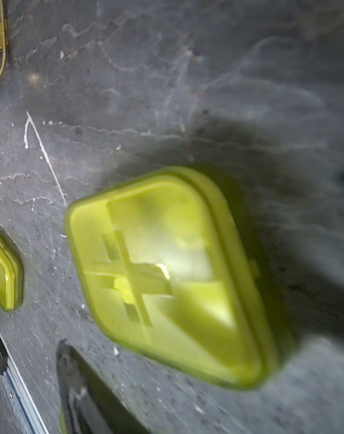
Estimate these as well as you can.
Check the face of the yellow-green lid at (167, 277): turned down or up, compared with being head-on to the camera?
down

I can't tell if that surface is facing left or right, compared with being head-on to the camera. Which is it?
left

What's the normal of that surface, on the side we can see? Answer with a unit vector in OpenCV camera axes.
[-0.48, 0.26, -0.84]

